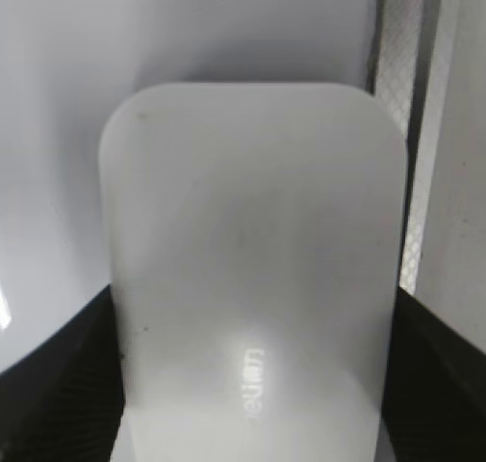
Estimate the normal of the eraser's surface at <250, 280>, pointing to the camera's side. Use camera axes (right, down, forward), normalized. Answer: (-0.02, 0.27, -0.96)
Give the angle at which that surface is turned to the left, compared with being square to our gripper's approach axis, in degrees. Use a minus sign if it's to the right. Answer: 1
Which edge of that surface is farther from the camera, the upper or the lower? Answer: lower
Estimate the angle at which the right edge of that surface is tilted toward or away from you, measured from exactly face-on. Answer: 0°
